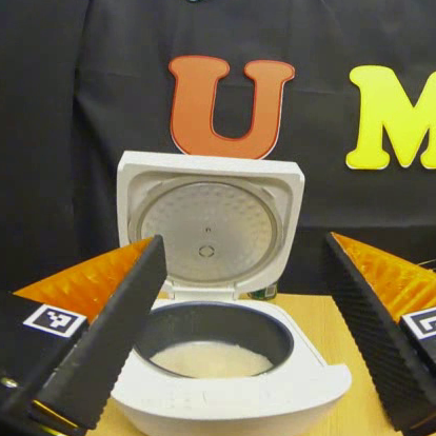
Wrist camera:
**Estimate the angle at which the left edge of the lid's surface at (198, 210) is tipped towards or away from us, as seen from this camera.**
towards us by 6 degrees

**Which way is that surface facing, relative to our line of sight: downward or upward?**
downward

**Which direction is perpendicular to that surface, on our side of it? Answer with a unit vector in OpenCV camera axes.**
x=0.14, y=0.58, z=-0.81

